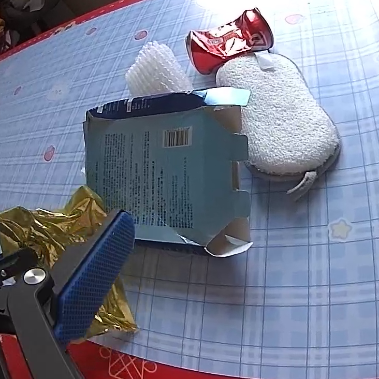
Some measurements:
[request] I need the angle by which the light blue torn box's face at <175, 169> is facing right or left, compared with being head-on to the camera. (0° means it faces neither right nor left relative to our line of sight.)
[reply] Left by 33 degrees
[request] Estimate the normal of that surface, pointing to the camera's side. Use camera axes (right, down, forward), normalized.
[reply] x=-0.51, y=0.00, z=-0.86
